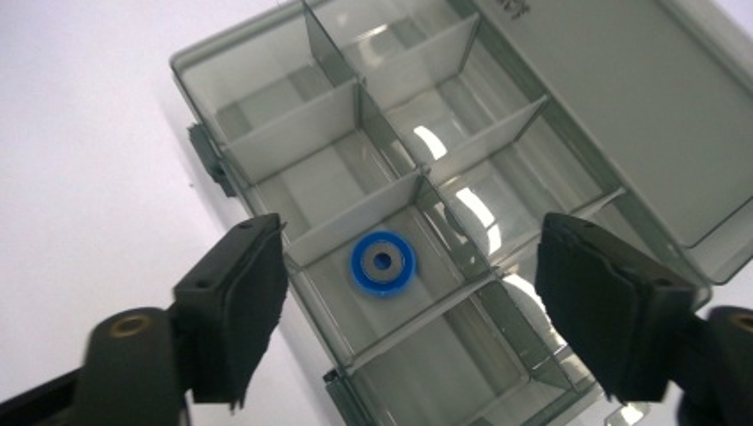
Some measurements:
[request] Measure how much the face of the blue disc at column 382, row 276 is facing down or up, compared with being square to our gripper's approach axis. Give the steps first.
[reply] Normal (right, down, forward): x=0.01, y=-0.24, z=-0.97
Fingers: x=-0.01, y=-0.31, z=0.95
Result: up by 32 deg
